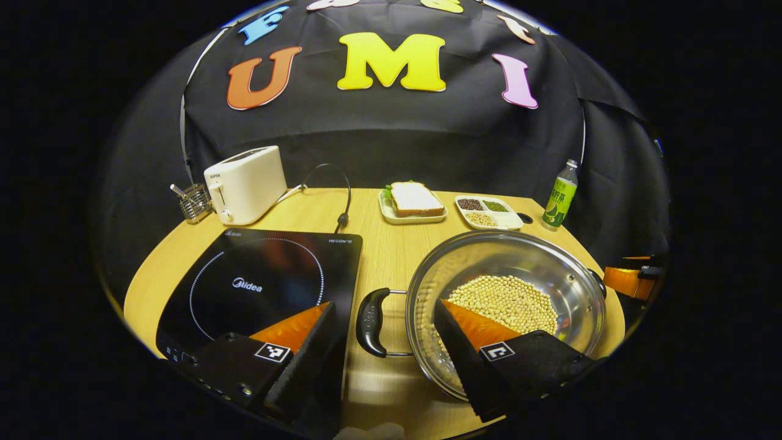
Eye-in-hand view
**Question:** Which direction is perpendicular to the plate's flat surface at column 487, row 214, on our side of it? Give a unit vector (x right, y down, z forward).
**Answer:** [0.03, -0.81, -0.58]

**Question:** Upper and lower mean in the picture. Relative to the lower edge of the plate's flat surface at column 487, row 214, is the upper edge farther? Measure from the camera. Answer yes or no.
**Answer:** Yes

